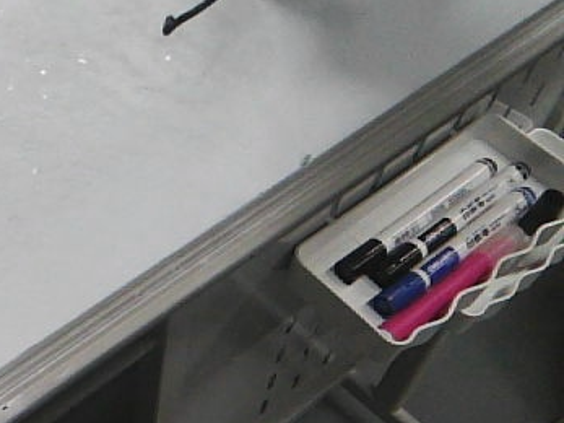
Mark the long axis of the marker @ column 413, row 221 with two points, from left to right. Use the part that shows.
column 338, row 277 and column 494, row 161

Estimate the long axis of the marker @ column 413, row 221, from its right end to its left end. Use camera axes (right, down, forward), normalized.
(-0.67, 0.47, -0.57)

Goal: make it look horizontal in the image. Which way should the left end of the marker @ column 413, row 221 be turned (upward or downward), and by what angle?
Turn it up by 37 deg

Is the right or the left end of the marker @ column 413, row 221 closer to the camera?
Left

